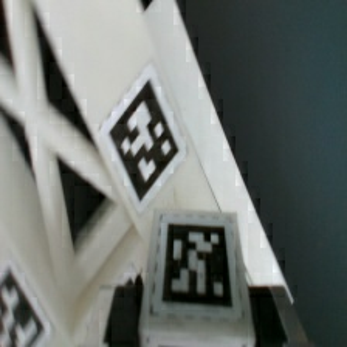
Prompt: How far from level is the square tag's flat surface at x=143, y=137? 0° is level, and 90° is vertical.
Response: 3°

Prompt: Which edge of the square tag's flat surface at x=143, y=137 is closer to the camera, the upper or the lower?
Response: The upper edge

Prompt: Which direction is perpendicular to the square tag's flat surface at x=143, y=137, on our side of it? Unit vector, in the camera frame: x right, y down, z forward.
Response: [0.07, 0.24, -0.97]

